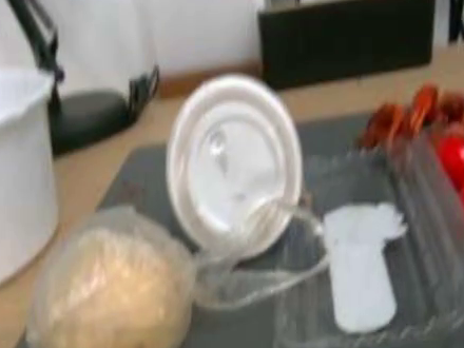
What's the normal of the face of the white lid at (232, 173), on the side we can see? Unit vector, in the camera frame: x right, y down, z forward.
(0.08, -0.06, -0.99)
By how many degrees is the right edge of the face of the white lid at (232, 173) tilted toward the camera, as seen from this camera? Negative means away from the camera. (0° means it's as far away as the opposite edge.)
-5
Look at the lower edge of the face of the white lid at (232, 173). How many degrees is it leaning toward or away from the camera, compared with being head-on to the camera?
3° toward
